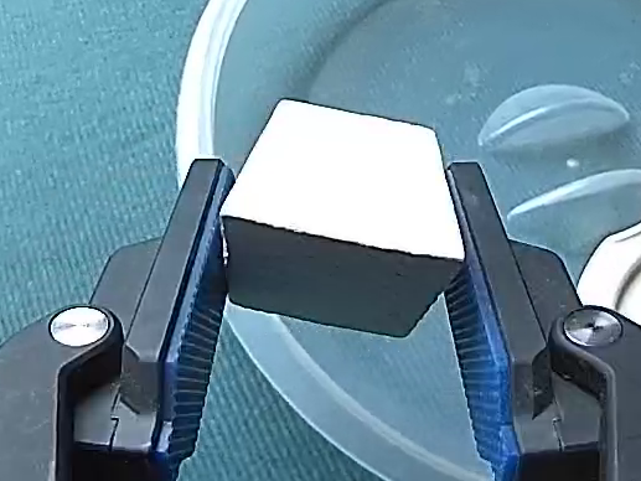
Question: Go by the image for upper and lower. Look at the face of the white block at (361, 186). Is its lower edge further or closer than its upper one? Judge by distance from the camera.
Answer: closer

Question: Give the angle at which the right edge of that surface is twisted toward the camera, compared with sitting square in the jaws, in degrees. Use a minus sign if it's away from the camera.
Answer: -7

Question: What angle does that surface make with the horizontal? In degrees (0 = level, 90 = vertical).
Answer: 29°

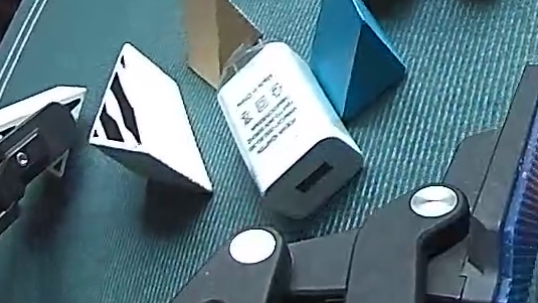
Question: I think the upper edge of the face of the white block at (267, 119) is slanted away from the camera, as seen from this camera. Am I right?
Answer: yep

